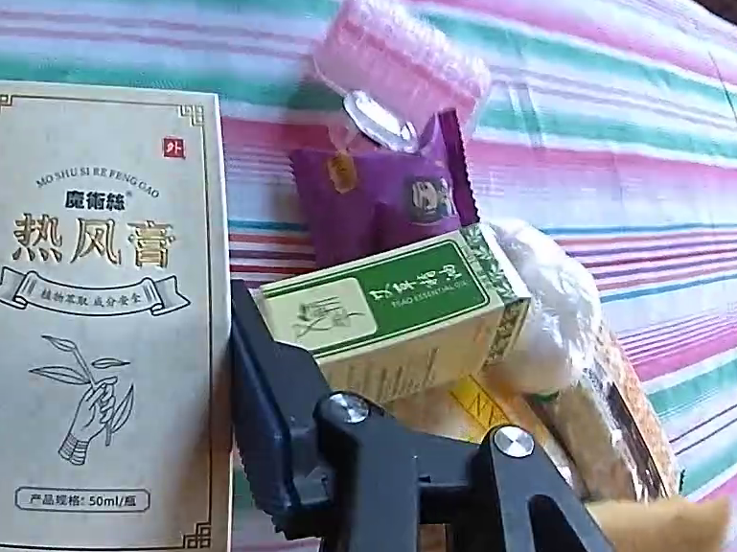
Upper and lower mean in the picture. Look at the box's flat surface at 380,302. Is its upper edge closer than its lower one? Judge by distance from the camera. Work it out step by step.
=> Normal (right, down, forward): x=0.01, y=-0.67, z=-0.74
Result: No.
